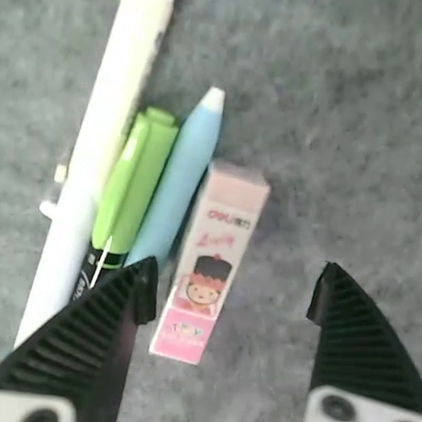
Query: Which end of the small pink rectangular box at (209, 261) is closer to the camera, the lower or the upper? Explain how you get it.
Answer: Ends: lower (173, 362); upper (244, 166)
Axis, upper to lower (right, down, forward): (-0.32, 0.90, 0.29)
Result: The upper end
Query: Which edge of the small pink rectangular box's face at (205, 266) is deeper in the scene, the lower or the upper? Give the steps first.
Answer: Normal (right, down, forward): (0.08, 0.33, -0.94)
Result: The lower edge
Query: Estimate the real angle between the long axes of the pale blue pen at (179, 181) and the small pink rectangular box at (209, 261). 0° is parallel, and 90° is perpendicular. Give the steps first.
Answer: Ends: lower (142, 272); upper (217, 88)
Axis, upper to lower (right, down, forward): (-0.39, 0.90, 0.21)
Other ends: upper (244, 166); lower (173, 362)
Other axis, lower to upper: (0.32, -0.90, -0.29)
Result: 6°
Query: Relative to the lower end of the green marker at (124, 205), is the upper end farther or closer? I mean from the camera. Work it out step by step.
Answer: Ends: upper (164, 111); lower (82, 303)
Axis, lower to upper (right, down, forward): (0.43, -0.87, -0.26)
Result: Closer
